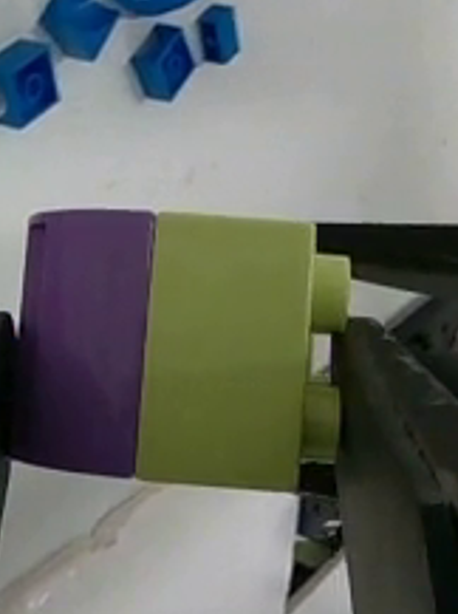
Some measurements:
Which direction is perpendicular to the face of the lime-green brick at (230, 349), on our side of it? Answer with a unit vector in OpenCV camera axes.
(-0.01, -0.02, -1.00)
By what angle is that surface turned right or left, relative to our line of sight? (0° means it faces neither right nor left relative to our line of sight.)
0 degrees
